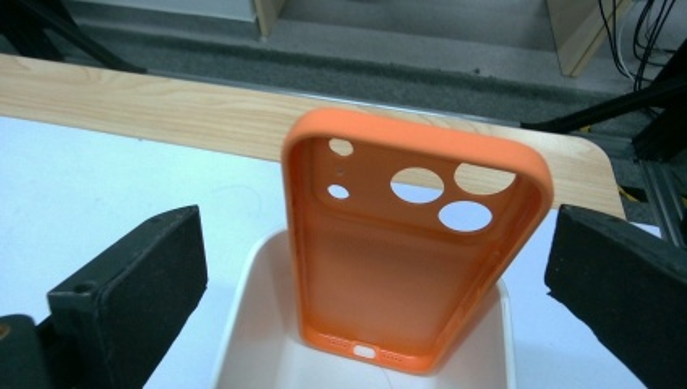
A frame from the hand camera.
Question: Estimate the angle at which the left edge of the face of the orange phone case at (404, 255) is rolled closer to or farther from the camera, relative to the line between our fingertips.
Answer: Farther from the camera by 13 degrees

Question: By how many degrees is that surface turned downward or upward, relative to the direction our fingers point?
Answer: Downward by 26 degrees

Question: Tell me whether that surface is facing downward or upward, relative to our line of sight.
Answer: Downward

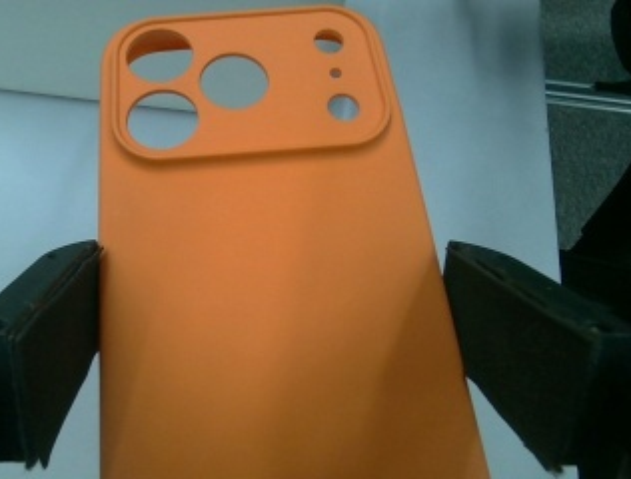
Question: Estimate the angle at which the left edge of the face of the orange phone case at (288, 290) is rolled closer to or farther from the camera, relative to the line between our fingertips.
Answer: Closer to the camera by 1 degree

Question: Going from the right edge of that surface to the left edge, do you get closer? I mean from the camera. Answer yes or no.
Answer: Yes

